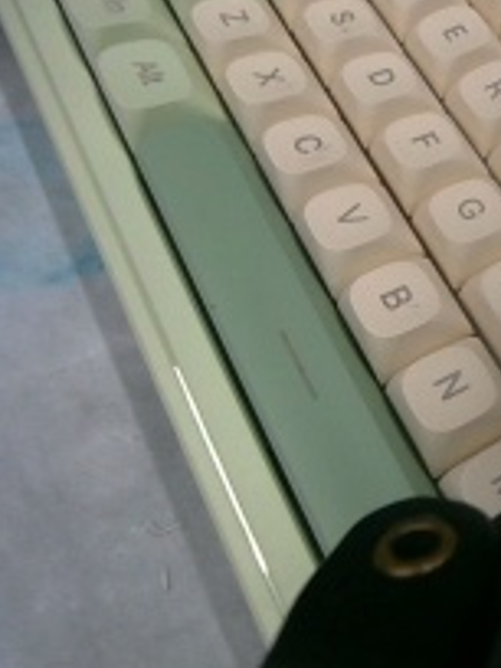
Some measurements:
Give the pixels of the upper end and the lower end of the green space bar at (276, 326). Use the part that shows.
(170, 110) and (375, 524)
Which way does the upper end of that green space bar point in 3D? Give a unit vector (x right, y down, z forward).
[-0.33, -0.78, 0.53]
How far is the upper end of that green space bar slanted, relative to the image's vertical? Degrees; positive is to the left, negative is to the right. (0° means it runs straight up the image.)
26
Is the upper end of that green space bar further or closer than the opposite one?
further
